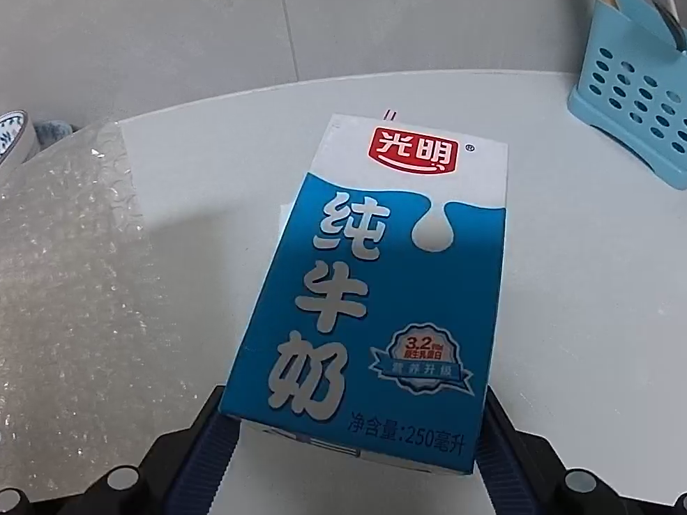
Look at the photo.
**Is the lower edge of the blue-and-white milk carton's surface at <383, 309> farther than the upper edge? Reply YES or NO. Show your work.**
Normal (right, down, forward): [-0.04, -0.47, -0.88]
Result: NO

